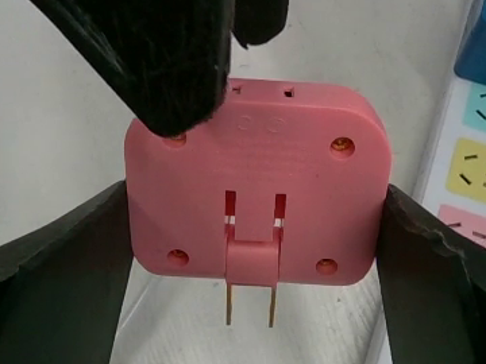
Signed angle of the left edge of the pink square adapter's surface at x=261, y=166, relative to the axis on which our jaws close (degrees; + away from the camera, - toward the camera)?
0
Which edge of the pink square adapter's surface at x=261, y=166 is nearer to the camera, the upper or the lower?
upper
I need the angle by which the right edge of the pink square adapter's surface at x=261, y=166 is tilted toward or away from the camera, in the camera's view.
2° toward
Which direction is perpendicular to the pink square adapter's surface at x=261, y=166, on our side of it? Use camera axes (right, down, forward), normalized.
(-0.07, 0.49, -0.87)
